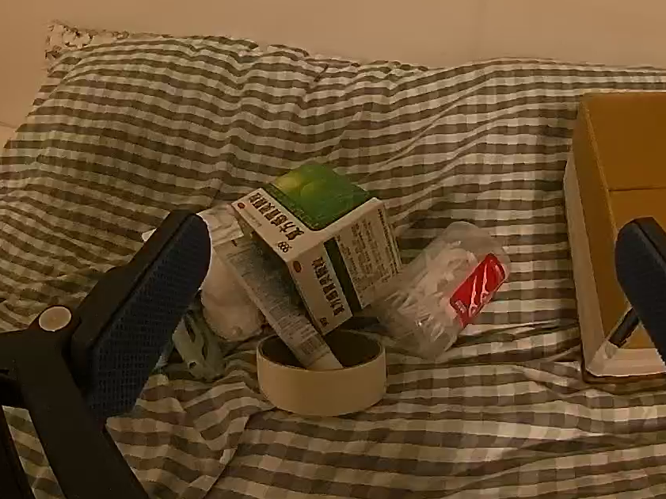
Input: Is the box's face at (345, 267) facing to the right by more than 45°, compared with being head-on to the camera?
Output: No
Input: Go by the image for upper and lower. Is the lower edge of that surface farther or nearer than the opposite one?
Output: Farther
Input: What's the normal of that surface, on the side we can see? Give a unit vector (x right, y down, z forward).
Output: (0.48, 0.27, -0.83)
